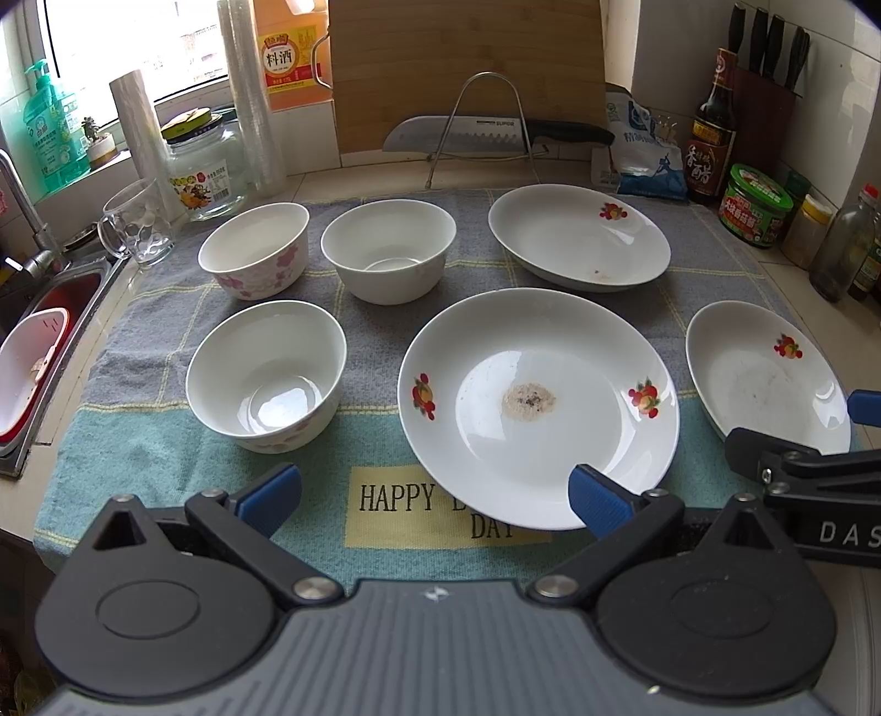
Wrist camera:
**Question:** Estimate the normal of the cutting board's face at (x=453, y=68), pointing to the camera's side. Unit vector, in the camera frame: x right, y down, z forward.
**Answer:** [0.11, 0.50, -0.86]

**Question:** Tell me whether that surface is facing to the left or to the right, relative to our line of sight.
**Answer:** Right

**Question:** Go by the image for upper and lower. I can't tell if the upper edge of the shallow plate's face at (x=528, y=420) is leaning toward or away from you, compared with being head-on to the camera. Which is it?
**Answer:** Away

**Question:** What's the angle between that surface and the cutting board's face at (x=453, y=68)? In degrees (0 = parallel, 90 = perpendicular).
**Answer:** 70°

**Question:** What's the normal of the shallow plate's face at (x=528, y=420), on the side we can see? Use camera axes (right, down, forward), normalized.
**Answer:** [-0.03, -0.64, -0.77]

